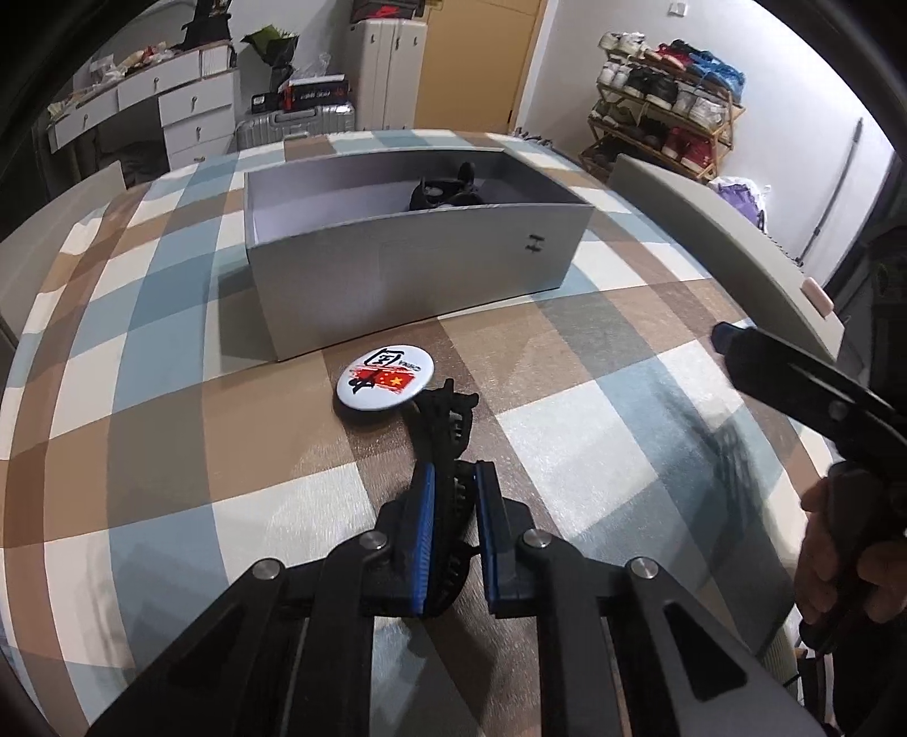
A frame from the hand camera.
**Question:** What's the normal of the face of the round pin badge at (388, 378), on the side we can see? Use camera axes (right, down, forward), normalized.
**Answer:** x=-0.05, y=-0.68, z=-0.73

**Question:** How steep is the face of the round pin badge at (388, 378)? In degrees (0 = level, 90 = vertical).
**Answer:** 13°

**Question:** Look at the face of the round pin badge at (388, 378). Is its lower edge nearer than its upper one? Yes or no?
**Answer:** yes

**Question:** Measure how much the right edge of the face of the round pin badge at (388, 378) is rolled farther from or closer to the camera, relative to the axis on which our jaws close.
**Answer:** 4° closer

